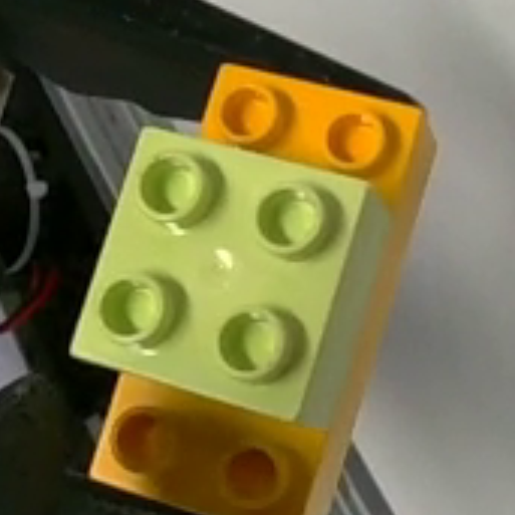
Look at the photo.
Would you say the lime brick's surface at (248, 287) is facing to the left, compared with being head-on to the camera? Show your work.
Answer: Normal (right, down, forward): x=-0.21, y=-0.12, z=-0.97
Result: yes
